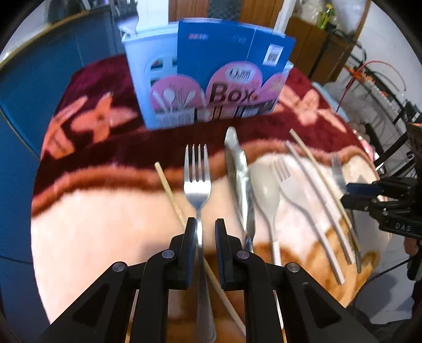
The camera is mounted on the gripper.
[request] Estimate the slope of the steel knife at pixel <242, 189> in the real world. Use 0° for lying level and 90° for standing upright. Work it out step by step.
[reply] Ends: lower <253, 251>; upper <228, 127>
Axis, upper to lower (right, down, forward): [0.13, 0.90, -0.42]
Up: [0.11, -0.47, -0.87]
Result: 3°
